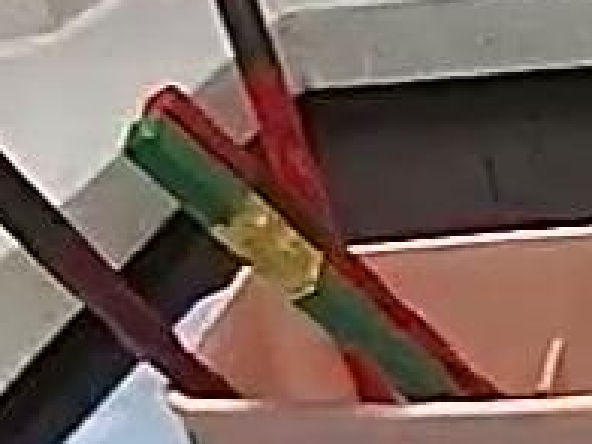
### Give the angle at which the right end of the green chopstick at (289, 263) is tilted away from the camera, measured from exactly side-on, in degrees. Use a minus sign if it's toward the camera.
26

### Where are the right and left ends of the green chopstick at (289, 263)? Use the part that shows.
(445, 401) and (134, 126)

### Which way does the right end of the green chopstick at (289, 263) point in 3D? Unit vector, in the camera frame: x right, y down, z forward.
(0.68, 0.61, 0.42)

